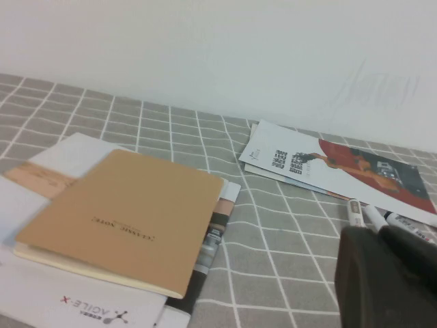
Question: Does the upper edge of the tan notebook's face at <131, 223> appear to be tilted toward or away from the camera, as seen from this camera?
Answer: Away

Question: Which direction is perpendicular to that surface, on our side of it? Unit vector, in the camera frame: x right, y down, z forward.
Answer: x=0.22, y=-0.87, z=-0.43

